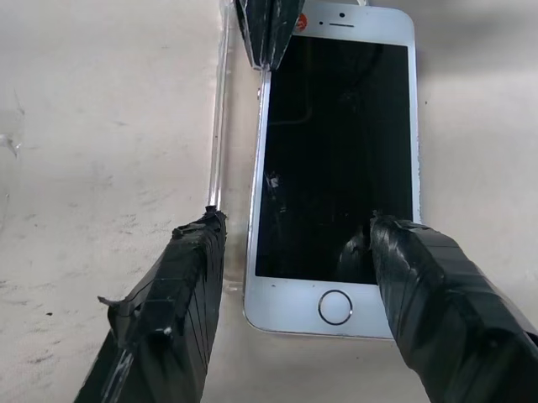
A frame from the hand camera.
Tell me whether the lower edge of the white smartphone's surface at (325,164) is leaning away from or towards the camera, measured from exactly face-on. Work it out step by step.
Normal (right, down, forward): x=0.05, y=-0.24, z=-0.97
Result: Towards
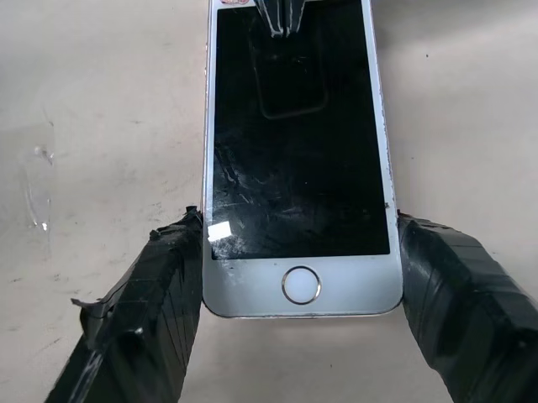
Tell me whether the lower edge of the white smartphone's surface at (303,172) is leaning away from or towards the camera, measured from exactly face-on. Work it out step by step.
Normal (right, down, forward): x=-0.09, y=-0.24, z=-0.97
Result: Towards
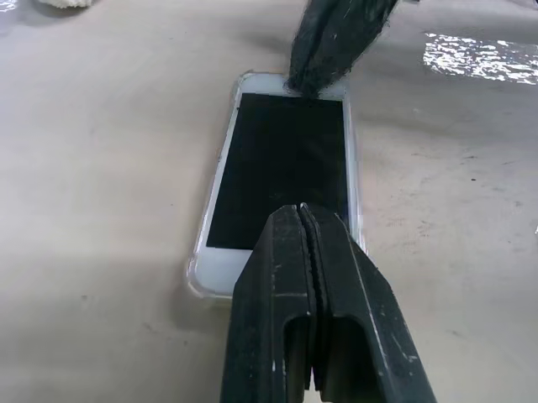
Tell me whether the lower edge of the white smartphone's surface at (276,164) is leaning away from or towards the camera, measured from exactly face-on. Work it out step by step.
Normal (right, down, forward): x=0.01, y=-0.56, z=-0.83
Result: Towards
